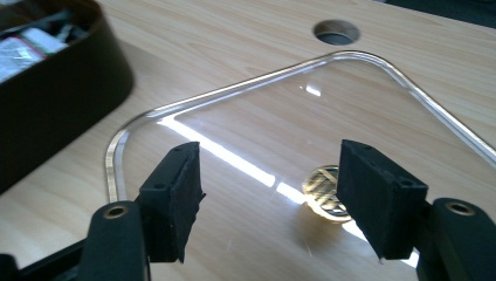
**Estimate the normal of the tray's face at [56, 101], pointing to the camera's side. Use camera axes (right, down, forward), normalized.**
(0.81, 0.47, -0.34)

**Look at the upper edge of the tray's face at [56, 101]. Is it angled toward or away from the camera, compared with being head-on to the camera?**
toward the camera

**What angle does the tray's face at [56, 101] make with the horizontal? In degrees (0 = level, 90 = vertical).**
89°

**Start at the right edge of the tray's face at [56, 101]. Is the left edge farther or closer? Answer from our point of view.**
closer

